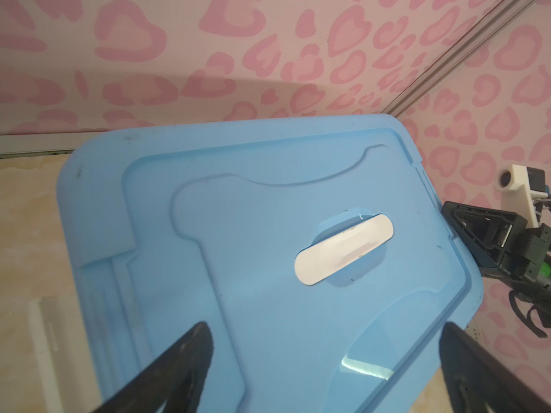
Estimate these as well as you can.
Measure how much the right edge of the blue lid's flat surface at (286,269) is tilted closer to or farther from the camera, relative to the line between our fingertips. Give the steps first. Normal (right, down, forward): (0.36, -0.34, -0.87)
Line between the fingertips: (0.98, 0.00, -0.18)
Result: farther by 31°
